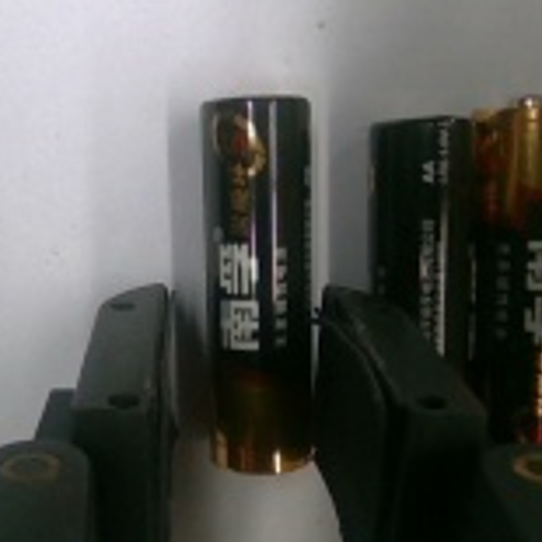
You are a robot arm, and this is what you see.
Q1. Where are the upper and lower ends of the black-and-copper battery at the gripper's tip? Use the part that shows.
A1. (258, 97) and (264, 473)

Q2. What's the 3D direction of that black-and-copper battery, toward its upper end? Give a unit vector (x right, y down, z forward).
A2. (-0.02, -0.99, -0.14)

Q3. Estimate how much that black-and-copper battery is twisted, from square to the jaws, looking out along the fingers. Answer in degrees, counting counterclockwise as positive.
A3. 2

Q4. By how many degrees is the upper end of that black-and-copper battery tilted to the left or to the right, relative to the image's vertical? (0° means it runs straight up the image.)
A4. 1 degree left

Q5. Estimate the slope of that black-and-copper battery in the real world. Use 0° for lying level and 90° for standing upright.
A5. 1 degree

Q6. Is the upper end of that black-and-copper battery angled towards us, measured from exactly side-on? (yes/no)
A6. yes

